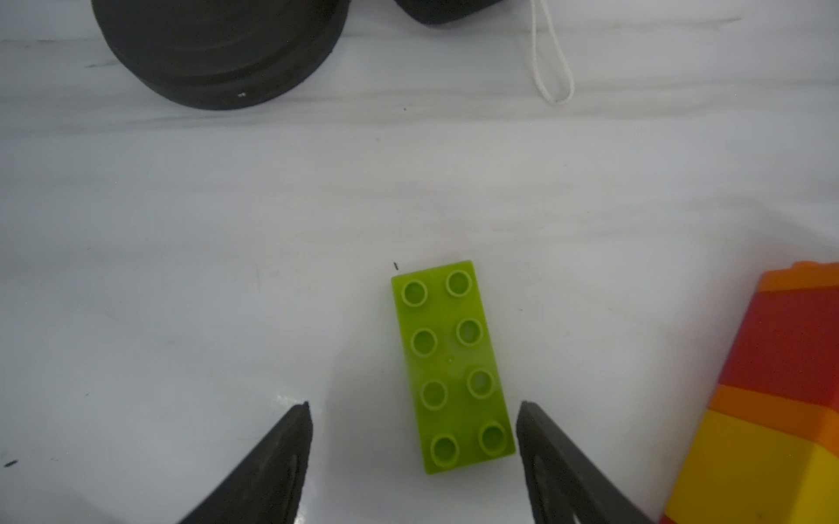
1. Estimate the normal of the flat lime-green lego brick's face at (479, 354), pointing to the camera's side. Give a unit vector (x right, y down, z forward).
x=0.02, y=-0.17, z=-0.98
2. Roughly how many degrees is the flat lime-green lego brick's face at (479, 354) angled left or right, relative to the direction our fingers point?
0 degrees
